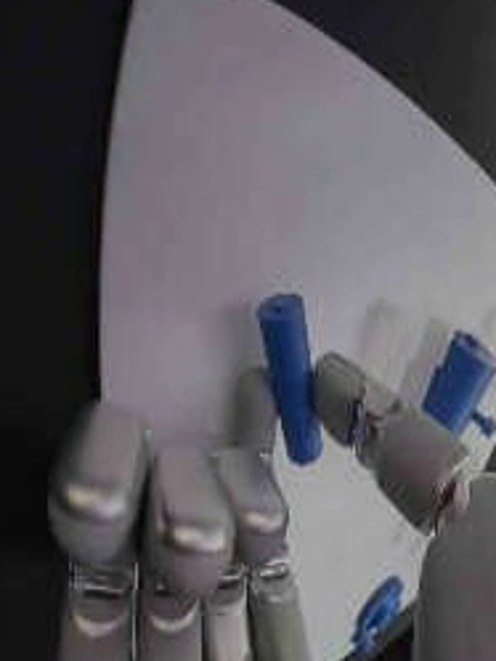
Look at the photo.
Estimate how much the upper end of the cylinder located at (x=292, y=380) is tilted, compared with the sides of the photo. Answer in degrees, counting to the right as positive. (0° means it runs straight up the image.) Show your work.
Ends: upper (x=277, y=294); lower (x=307, y=465)
Result: -10
